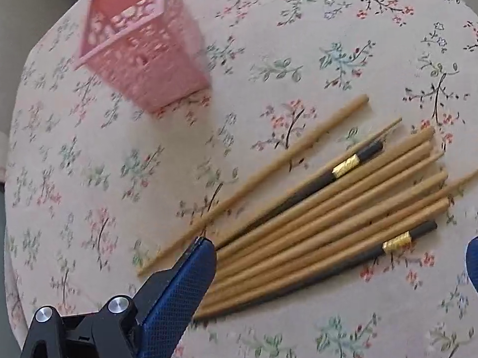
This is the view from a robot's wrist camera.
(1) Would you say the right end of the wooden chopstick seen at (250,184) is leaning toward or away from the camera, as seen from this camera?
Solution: toward
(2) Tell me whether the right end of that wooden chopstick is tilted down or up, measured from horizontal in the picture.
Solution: up
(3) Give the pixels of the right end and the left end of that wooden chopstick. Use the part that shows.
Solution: (367,95) and (138,276)
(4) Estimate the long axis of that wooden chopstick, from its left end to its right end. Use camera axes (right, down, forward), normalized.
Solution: [0.78, -0.61, -0.16]
